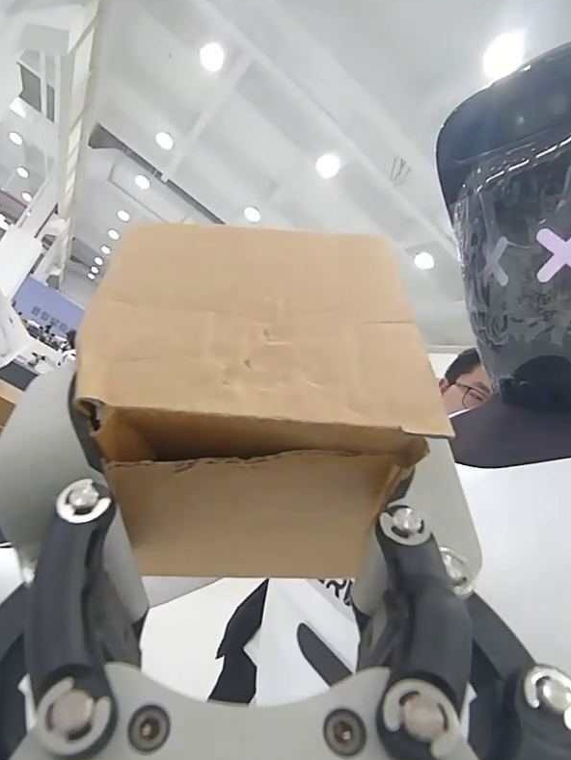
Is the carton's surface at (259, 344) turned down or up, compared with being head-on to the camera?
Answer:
Up.
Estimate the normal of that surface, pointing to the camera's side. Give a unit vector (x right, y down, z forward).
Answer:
x=0.11, y=-0.67, z=-0.73
